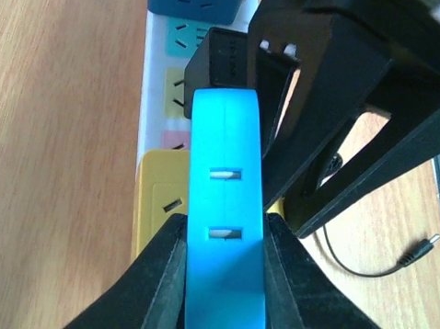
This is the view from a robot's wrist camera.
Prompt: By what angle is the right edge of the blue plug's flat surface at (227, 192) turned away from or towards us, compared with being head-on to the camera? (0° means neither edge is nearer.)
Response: 2 degrees away from us.

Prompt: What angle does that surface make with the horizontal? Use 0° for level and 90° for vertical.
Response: 13 degrees.

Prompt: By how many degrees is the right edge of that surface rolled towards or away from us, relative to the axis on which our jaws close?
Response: 2 degrees away from us.

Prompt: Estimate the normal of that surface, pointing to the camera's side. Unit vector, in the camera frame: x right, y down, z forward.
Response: (0.01, -0.20, -0.98)

